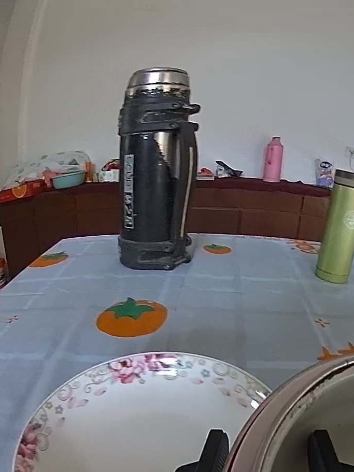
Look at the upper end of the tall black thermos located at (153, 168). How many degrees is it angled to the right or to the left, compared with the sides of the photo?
2° right

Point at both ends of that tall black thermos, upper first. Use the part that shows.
(161, 67) and (155, 271)

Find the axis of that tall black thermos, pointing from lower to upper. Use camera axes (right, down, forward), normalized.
x=-0.02, y=-0.97, z=-0.25

